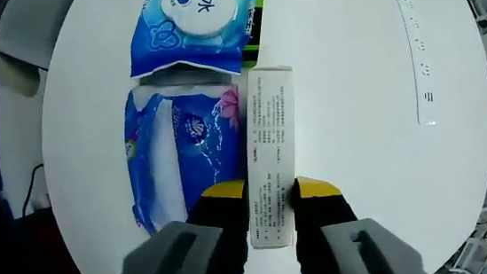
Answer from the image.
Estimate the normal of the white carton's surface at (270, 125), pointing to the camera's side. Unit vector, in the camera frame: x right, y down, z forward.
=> [-0.08, 0.11, -0.99]
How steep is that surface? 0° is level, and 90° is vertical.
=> 6 degrees
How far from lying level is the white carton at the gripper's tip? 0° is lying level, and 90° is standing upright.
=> 1 degree
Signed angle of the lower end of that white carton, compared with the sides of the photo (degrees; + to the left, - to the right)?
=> 1
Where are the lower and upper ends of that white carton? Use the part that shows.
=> (269, 248) and (272, 68)
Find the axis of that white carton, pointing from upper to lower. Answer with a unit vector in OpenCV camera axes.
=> [-0.03, 1.00, 0.03]
